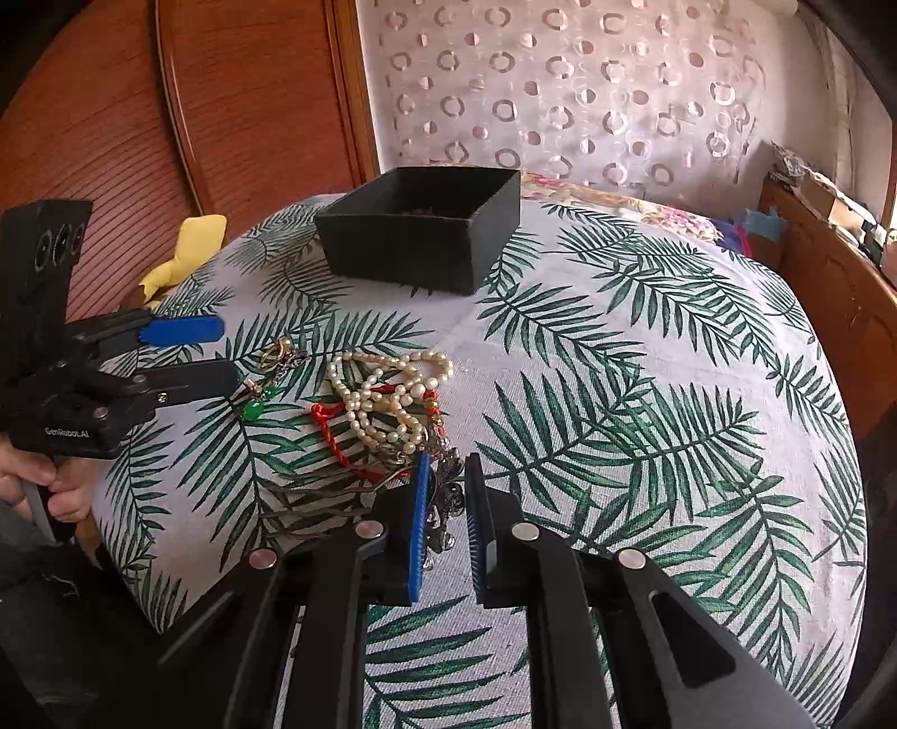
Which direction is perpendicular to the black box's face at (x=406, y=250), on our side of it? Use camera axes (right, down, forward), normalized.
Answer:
x=-0.40, y=0.70, z=-0.59
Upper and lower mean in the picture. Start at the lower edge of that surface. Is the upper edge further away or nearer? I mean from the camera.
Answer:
Nearer
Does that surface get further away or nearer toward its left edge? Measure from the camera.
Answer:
Further away
